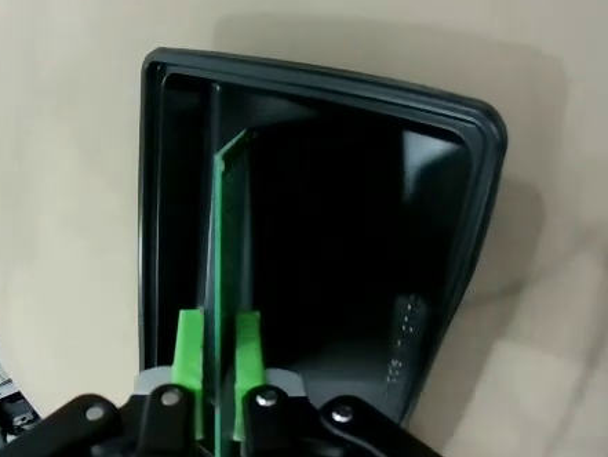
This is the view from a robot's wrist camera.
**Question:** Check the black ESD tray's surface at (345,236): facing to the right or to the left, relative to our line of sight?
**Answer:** To the left.

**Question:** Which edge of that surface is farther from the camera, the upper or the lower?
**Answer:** The lower edge.

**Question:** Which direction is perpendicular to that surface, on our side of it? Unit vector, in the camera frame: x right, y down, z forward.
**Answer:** [-0.60, 0.19, -0.78]

